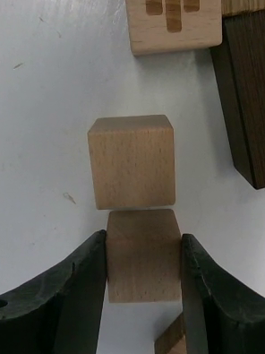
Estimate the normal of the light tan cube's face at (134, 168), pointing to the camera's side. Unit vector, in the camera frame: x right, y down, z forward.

x=-0.03, y=0.32, z=-0.95

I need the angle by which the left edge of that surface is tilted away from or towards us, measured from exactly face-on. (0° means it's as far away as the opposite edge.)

away from us by 1°

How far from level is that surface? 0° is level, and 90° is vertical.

2°

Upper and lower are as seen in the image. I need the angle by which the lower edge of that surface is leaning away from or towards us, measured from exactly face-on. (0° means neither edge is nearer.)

away from us by 17°

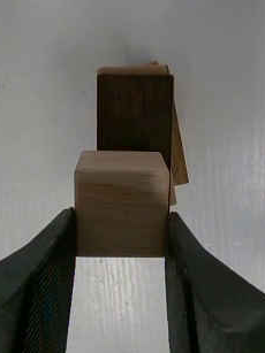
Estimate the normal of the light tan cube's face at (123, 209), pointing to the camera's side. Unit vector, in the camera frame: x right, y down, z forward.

x=-0.04, y=0.13, z=-0.99

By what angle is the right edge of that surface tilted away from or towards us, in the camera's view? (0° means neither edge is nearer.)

towards us by 3°

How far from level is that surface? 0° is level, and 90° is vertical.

2°

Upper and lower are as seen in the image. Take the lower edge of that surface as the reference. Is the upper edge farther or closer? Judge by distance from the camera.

closer

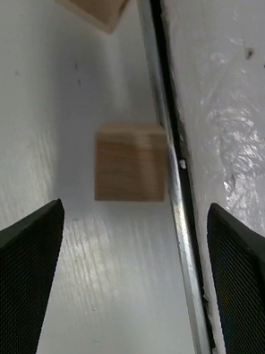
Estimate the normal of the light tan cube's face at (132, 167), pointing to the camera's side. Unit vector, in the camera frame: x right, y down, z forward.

x=-0.02, y=0.26, z=-0.97

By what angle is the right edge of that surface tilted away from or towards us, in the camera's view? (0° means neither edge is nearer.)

towards us by 2°

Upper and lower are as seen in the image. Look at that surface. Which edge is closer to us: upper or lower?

the upper edge

